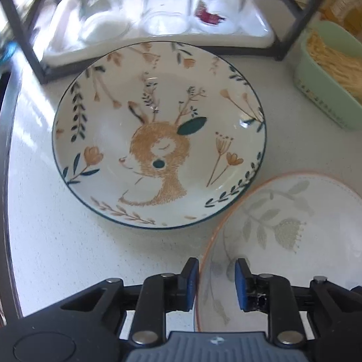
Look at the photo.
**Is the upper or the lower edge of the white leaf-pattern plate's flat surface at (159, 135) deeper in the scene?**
Upper.

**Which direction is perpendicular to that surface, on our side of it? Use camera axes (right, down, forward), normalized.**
x=0.10, y=-0.27, z=-0.96

